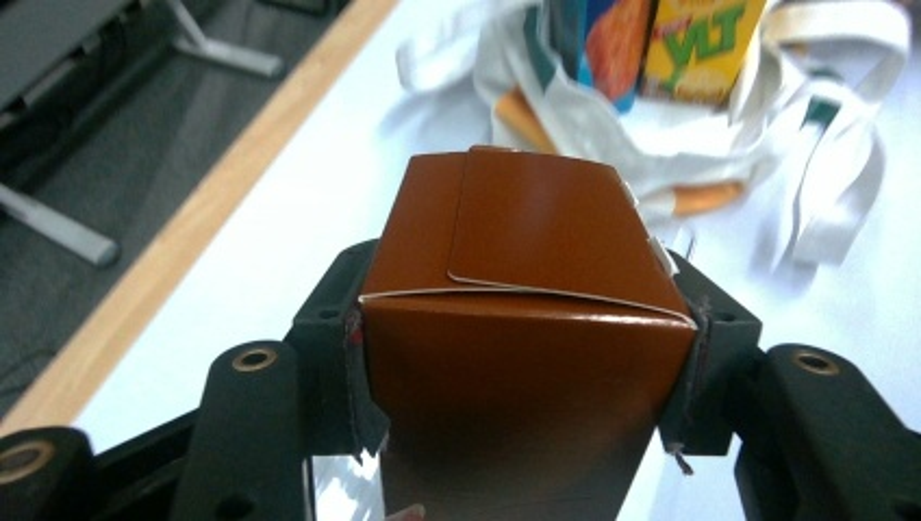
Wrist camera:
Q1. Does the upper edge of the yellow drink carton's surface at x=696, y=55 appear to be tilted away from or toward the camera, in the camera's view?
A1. Toward.

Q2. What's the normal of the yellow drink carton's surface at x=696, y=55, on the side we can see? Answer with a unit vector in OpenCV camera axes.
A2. (-0.33, 0.83, -0.44)

